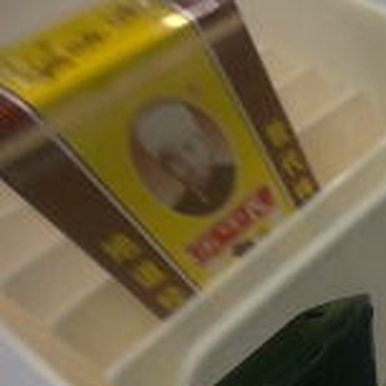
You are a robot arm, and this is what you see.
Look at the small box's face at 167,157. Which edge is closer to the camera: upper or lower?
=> Upper.
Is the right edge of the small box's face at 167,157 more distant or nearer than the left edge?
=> More distant.
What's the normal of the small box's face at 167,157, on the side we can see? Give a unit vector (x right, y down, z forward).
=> (0.52, 0.37, -0.77)
